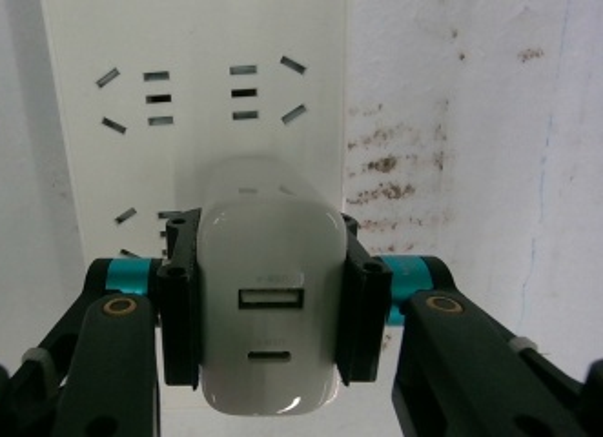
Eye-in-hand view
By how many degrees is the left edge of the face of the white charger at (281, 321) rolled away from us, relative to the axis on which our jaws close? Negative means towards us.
1
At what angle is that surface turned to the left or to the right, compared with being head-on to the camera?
9° right
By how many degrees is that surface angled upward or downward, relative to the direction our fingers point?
2° up
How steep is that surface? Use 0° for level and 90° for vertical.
2°
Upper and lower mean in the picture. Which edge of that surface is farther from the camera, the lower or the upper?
lower
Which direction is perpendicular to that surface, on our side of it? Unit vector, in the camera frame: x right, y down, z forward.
(0.20, 0.26, -0.94)
